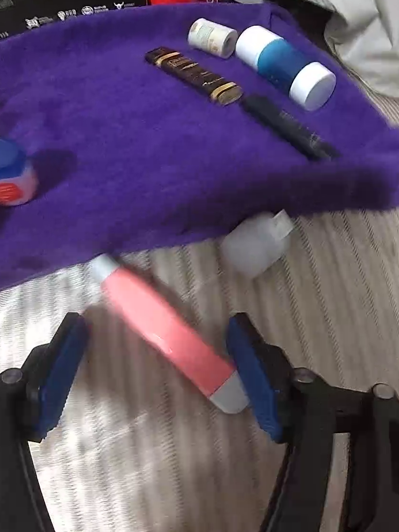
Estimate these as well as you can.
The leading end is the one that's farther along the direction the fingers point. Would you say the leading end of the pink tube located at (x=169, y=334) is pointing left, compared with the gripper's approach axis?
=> yes
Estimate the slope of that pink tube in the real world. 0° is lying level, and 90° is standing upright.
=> 0°
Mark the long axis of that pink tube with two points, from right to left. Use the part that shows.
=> (x=246, y=406) and (x=94, y=258)
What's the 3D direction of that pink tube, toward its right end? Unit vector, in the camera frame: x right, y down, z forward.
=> [0.73, 0.67, -0.13]
